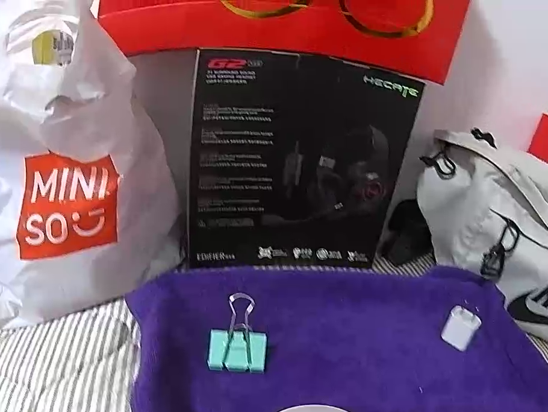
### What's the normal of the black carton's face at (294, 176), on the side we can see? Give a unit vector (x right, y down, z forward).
(0.16, 0.35, -0.92)

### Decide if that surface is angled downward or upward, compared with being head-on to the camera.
Downward

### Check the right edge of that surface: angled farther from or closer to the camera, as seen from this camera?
Farther from the camera

